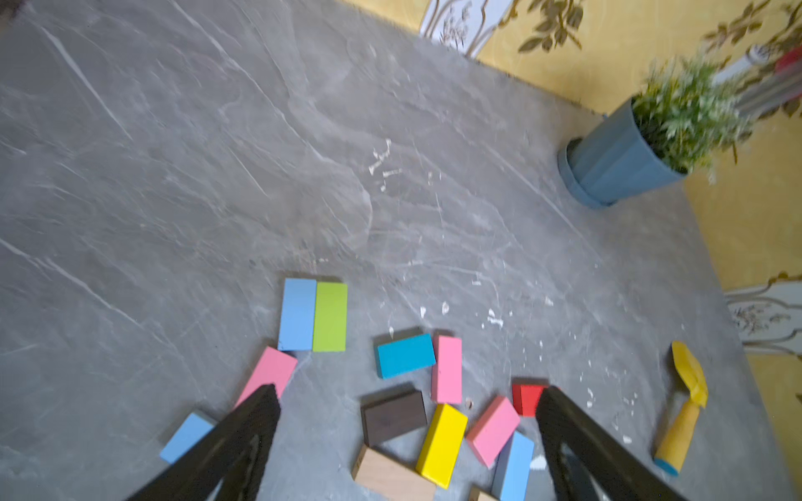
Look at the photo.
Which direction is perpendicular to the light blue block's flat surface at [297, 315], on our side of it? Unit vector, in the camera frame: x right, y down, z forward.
[0.37, -0.30, -0.88]
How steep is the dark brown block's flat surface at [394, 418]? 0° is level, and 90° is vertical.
2°
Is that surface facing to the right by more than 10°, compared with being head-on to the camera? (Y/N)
Y
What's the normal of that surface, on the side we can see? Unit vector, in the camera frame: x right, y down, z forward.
[0.36, -0.34, -0.87]
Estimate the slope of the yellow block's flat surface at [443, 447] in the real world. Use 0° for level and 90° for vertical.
1°
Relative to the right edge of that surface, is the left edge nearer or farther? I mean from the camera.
nearer
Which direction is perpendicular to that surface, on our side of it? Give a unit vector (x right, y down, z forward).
[0.34, -0.32, -0.88]
